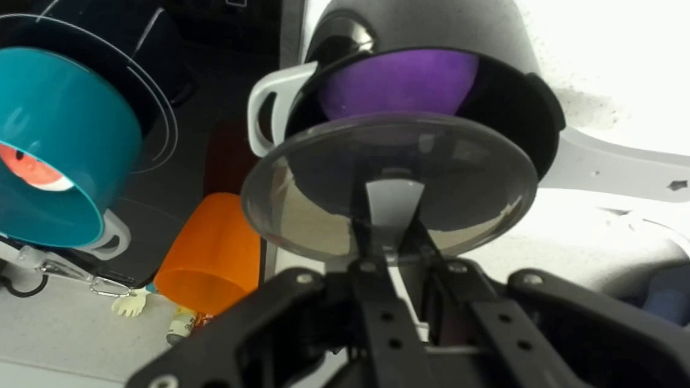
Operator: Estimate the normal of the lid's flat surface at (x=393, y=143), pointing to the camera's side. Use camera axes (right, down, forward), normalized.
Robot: x=0.02, y=0.83, z=-0.55
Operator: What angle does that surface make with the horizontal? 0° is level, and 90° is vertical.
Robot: 8°.
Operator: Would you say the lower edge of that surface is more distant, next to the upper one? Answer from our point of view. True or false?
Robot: True.
